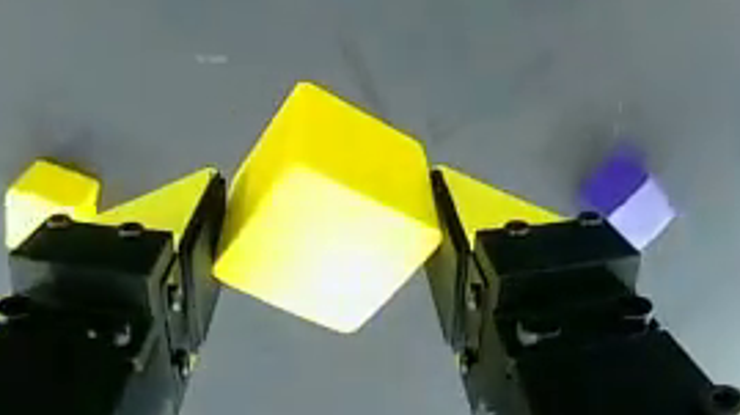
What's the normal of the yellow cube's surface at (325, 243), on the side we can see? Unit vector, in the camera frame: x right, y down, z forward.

[-0.04, 0.54, -0.84]

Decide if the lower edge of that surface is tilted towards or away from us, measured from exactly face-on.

away from us

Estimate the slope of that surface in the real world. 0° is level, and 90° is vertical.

7 deg

